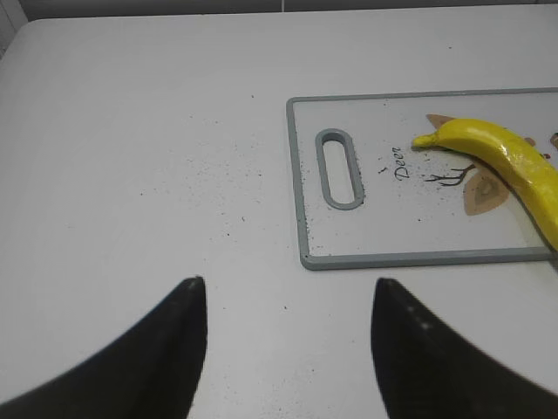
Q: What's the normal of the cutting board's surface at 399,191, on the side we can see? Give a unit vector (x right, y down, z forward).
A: (-0.01, -0.60, -0.80)
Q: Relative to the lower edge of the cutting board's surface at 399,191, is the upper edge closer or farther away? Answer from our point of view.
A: farther away
